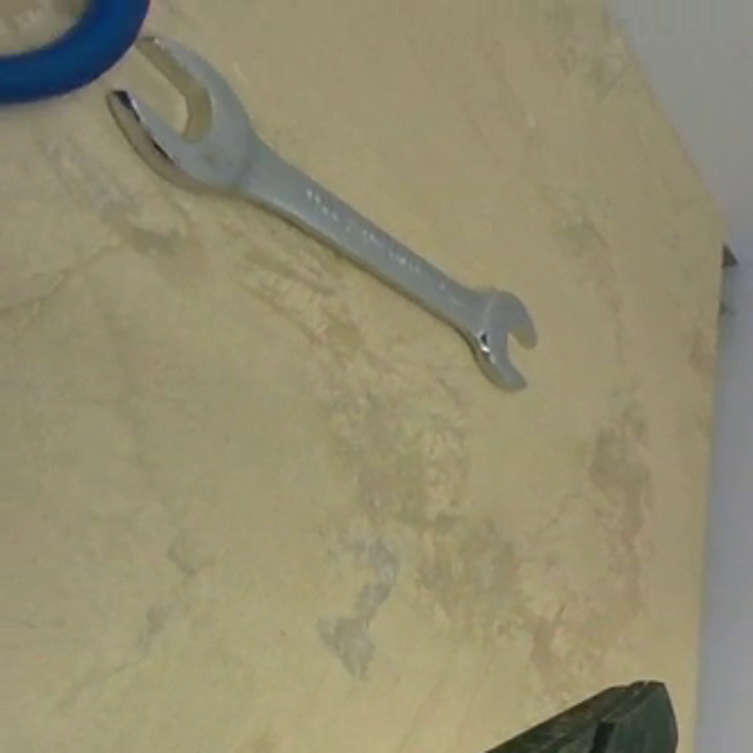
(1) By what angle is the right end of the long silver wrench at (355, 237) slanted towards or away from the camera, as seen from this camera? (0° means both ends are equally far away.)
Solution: 48 deg away
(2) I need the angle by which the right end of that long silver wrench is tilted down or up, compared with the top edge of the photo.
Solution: 33 deg down
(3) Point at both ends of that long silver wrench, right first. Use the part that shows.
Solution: (544, 358) and (108, 78)
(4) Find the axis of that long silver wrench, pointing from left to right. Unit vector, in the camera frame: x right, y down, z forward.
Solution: [0.58, 0.28, 0.76]
